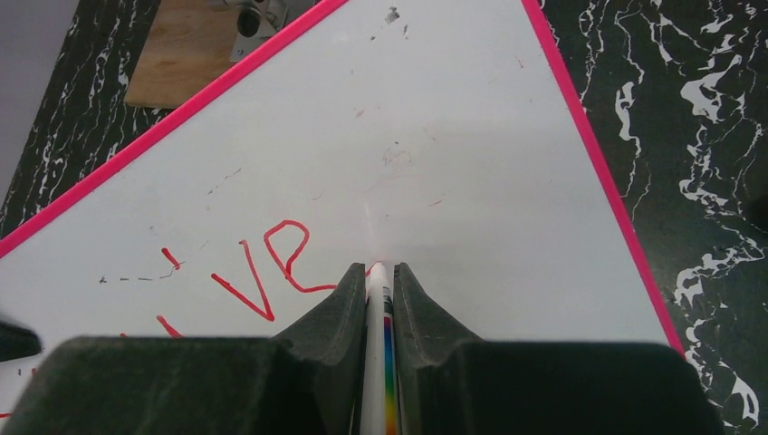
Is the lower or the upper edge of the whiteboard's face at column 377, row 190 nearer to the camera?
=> Upper.
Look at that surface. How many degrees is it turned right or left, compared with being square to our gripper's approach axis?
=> Right by 3 degrees.
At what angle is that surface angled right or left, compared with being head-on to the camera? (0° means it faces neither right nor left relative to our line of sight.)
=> Right by 2 degrees.
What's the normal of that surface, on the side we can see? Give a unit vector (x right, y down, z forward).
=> [0.06, 0.36, -0.93]
